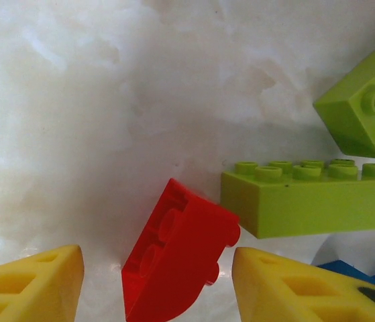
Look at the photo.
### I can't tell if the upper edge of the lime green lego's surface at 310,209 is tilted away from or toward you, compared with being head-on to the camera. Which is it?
toward me

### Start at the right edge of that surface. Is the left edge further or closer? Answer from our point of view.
closer

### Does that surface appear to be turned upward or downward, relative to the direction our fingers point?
upward

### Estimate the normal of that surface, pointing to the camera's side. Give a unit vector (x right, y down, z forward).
x=0.29, y=0.13, z=-0.95

